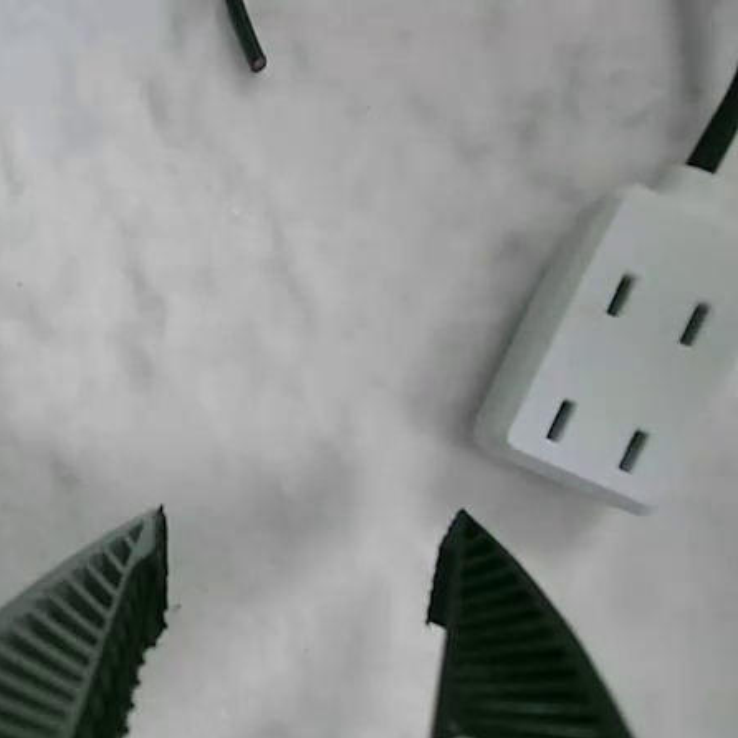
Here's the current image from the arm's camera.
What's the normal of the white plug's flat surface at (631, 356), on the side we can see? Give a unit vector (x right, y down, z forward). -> (-0.02, -0.03, -1.00)
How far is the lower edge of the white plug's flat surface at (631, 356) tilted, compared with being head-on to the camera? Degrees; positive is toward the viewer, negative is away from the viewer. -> 2
